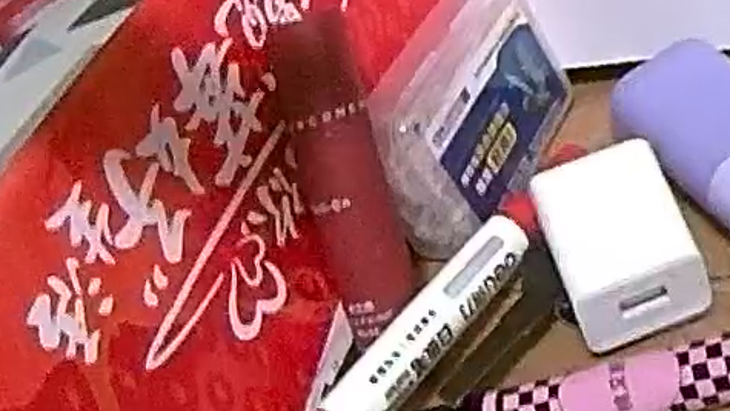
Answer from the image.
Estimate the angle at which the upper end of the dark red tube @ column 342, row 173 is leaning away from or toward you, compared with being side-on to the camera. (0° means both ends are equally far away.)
2 degrees toward.
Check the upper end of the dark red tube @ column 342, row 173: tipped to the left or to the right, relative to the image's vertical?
Left.
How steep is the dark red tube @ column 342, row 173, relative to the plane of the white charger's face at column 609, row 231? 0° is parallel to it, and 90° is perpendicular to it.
42 degrees.
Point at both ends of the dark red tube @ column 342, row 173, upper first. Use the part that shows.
column 306, row 6 and column 388, row 337
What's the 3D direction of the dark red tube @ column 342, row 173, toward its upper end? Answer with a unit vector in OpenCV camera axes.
[-0.27, -0.96, -0.07]
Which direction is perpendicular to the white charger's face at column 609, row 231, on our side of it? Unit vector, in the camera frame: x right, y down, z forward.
[-0.46, -0.52, -0.72]
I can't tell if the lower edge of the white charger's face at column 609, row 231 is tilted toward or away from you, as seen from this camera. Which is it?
Toward.
